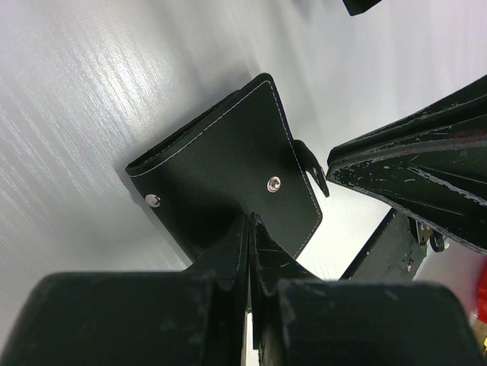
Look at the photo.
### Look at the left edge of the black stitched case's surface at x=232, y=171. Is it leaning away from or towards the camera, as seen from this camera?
towards

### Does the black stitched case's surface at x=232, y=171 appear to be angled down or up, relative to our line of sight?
down

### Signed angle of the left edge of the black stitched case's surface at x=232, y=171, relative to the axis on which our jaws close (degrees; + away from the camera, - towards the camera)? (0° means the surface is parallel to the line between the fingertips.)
-38

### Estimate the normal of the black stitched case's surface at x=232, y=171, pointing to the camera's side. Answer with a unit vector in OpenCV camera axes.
(0.59, 0.20, -0.78)

